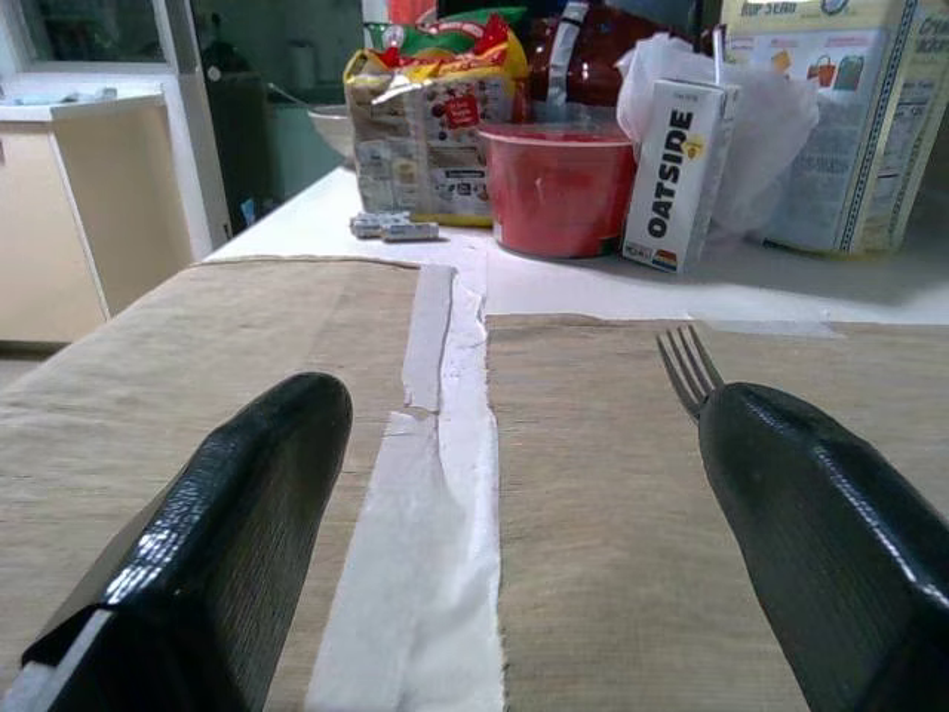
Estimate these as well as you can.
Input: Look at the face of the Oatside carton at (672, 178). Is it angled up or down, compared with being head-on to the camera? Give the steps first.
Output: Normal (right, down, forward): (-0.65, 0.38, -0.66)
Result: Down
